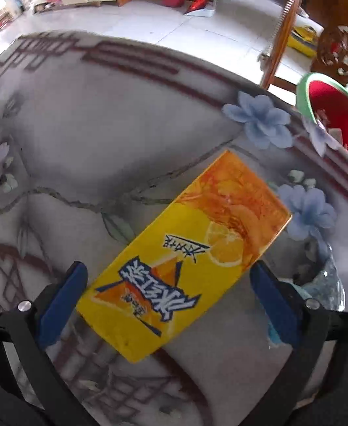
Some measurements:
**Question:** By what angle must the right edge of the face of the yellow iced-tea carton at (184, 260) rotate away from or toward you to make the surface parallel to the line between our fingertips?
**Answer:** Turn it away from me by 5 deg.

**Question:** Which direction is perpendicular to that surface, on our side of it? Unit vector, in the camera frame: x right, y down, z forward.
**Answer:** x=-0.04, y=-0.11, z=-0.99

